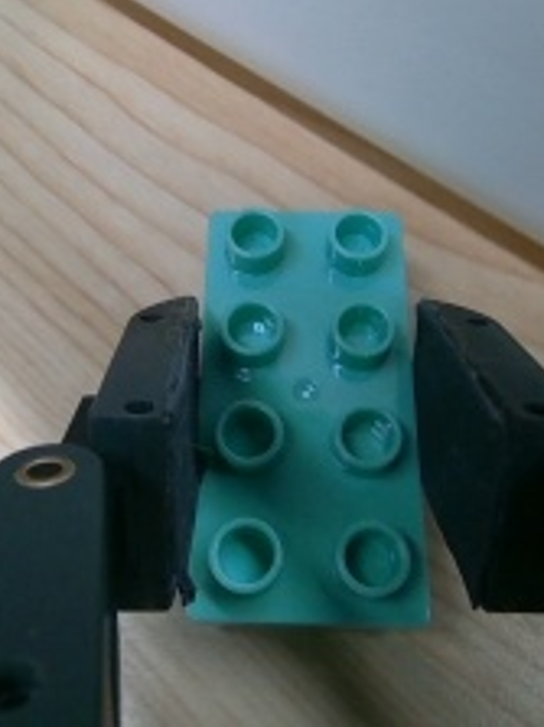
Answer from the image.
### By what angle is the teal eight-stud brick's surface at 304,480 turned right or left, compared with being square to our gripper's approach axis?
4° left

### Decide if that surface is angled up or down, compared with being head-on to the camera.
up

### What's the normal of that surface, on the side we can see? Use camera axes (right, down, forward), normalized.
x=-0.01, y=-0.40, z=-0.92

